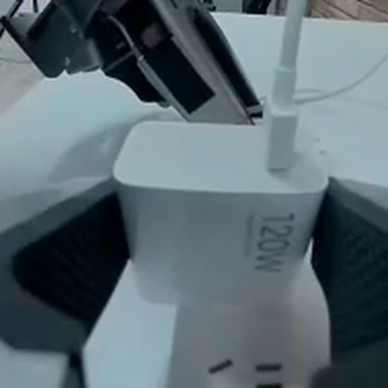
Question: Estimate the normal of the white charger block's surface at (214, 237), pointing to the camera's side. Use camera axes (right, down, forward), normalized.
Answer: [-0.13, 0.74, -0.66]

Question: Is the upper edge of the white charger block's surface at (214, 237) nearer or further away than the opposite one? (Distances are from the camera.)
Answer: Nearer

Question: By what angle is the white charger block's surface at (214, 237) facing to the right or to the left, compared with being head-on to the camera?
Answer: 8 degrees left

